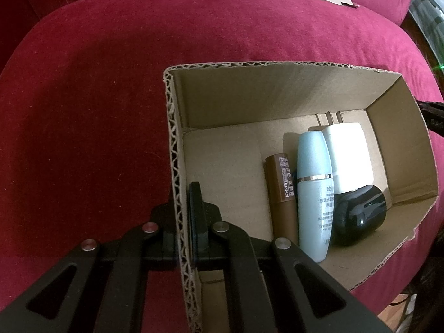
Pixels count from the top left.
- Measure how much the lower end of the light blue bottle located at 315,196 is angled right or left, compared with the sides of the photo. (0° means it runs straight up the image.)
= 0 deg
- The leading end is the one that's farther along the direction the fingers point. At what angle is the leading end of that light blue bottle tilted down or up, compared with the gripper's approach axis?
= Up by 58 deg
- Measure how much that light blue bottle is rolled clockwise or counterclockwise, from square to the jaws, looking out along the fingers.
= Clockwise by 2 deg
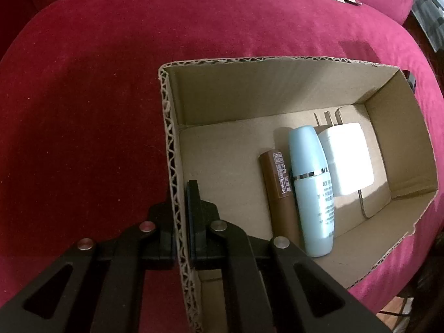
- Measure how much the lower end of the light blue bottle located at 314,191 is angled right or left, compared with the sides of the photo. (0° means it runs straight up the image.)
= Right by 7 deg
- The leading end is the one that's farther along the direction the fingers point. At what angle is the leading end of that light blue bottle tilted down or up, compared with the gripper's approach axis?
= Up by 56 deg
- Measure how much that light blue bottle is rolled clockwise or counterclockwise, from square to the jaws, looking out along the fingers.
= Counterclockwise by 6 deg
